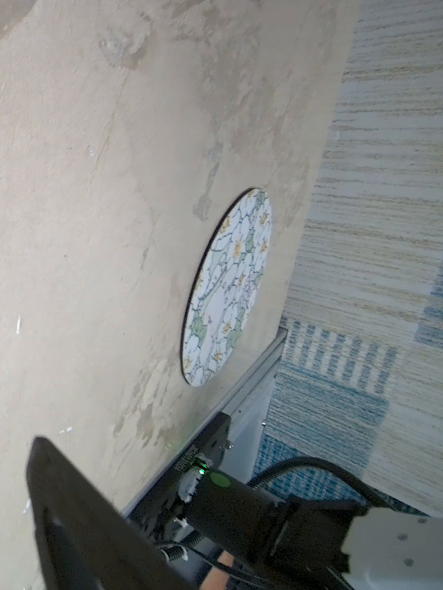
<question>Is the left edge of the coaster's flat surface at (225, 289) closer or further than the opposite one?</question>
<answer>closer</answer>
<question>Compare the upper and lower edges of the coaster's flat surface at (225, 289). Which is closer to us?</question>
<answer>upper</answer>
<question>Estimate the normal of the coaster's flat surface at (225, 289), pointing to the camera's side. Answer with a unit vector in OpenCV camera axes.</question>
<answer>[0.93, 0.28, -0.25]</answer>
